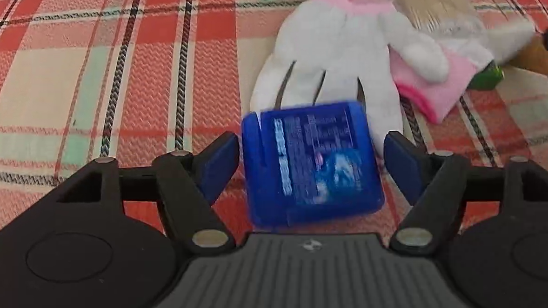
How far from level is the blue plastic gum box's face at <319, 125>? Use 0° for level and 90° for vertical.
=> 7°
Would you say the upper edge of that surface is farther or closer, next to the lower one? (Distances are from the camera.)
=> farther
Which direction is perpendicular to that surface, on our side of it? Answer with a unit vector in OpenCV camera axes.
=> [-0.05, -0.37, -0.93]
